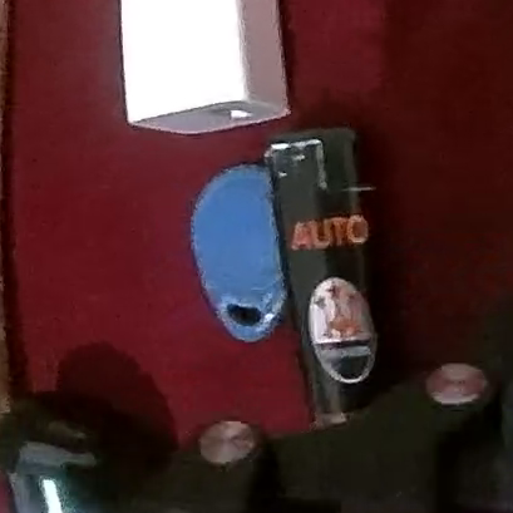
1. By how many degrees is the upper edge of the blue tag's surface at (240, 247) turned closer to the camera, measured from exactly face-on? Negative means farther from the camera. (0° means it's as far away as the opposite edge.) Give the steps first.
Normal (right, down, forward): [-0.51, 0.06, -0.86]
Result: 3
